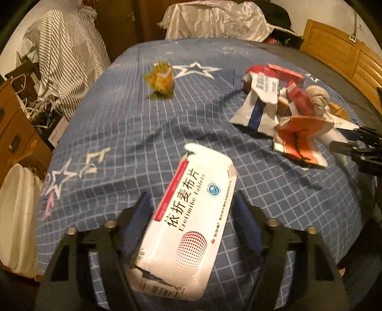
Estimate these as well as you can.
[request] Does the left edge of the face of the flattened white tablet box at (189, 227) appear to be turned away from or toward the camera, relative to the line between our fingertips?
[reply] Toward
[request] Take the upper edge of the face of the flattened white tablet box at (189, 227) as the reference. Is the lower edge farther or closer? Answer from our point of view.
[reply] Closer
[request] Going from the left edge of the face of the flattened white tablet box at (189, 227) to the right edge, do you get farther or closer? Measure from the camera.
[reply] Farther
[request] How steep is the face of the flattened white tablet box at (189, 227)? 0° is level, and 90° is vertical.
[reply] 20°
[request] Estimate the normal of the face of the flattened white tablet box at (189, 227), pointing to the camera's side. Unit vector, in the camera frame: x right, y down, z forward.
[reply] x=0.29, y=-0.60, z=-0.75
